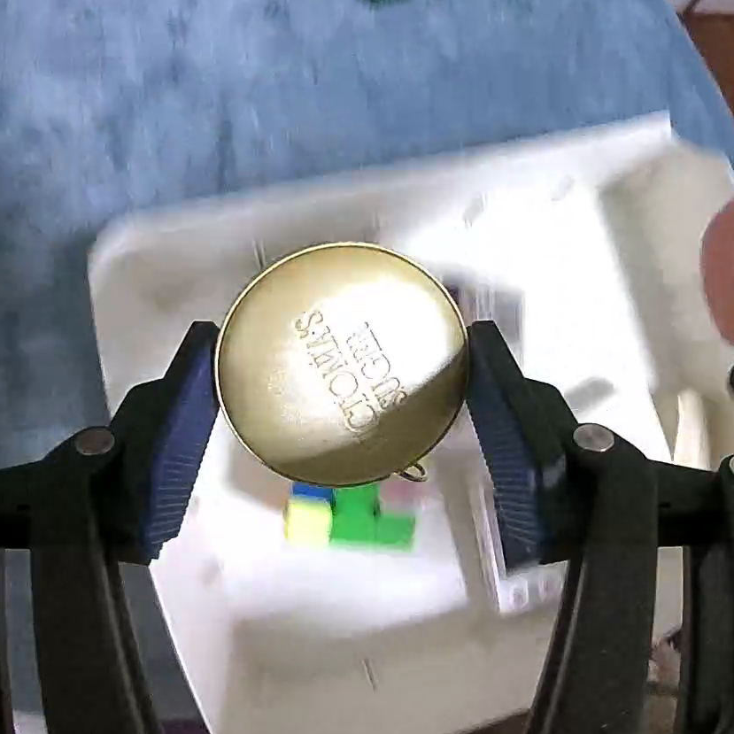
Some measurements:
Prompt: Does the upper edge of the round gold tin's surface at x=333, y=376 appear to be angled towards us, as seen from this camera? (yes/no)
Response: yes

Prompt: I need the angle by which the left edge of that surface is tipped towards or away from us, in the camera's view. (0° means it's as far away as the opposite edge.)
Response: 2 degrees towards

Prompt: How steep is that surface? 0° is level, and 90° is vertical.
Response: 21 degrees

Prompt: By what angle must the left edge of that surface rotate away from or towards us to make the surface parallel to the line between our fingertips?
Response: turn it 2 degrees away from us

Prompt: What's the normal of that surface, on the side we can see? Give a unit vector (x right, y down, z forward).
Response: x=0.10, y=0.29, z=-0.95

